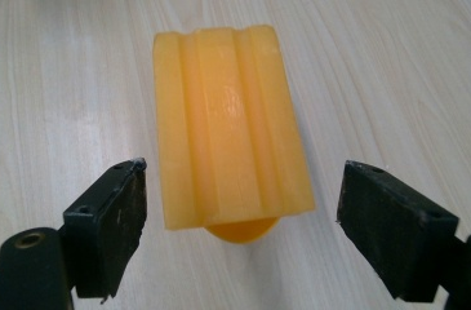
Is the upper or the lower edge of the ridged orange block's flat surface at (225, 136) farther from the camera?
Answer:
The upper edge.
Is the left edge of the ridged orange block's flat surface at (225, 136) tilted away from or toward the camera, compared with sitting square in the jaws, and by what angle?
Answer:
Toward the camera by 2 deg.
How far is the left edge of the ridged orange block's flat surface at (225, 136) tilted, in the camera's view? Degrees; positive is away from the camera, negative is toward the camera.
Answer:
-5
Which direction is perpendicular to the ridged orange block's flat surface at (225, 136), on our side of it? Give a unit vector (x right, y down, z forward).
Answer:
[0.12, -0.28, -0.95]
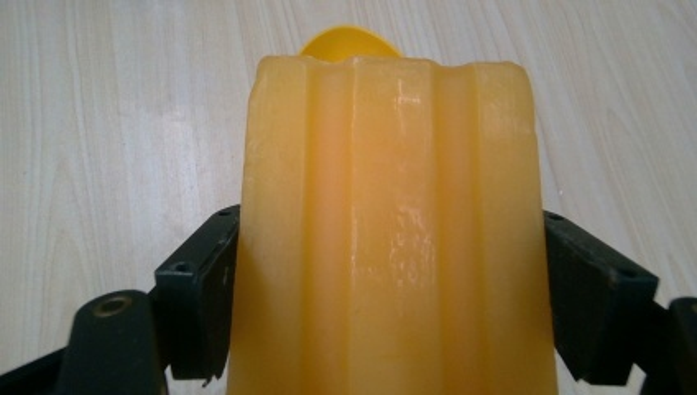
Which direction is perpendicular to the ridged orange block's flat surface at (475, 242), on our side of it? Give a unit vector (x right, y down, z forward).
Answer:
[0.00, -0.14, -0.99]
